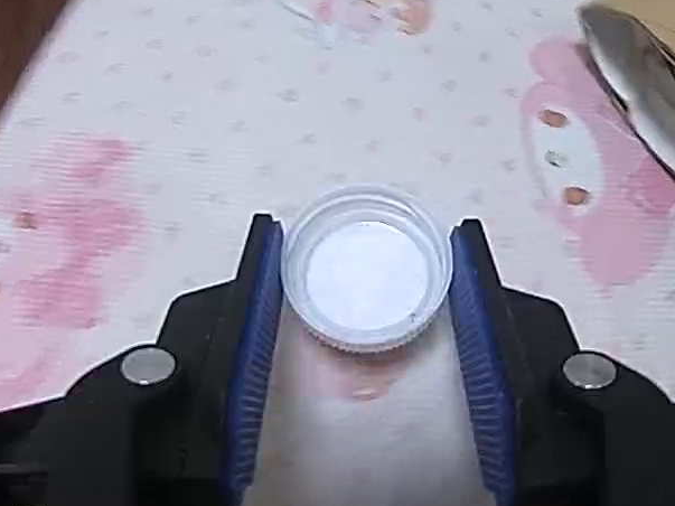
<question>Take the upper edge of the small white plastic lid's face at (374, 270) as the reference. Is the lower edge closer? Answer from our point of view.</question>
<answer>Yep</answer>
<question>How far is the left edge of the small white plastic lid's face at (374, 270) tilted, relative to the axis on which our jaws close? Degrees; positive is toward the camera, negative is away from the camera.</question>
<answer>3</answer>
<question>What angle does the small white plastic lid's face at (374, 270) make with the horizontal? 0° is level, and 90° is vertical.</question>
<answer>2°</answer>
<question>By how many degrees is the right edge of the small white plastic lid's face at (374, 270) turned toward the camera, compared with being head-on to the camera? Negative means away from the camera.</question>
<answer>-4</answer>
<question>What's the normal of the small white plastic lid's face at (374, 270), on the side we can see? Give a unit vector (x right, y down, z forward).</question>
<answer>(0.03, -0.43, -0.90)</answer>
